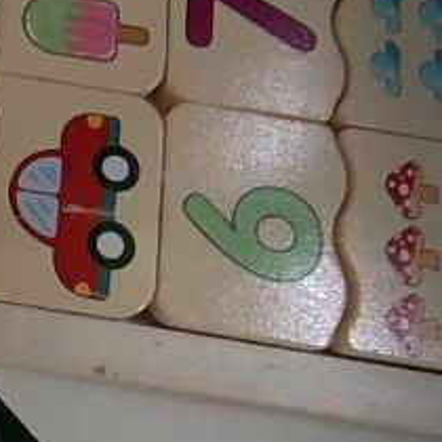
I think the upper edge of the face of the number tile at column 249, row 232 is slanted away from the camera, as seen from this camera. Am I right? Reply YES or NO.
YES
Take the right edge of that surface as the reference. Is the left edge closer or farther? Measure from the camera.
closer
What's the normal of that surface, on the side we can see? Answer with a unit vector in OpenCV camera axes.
[0.49, -0.27, -0.83]
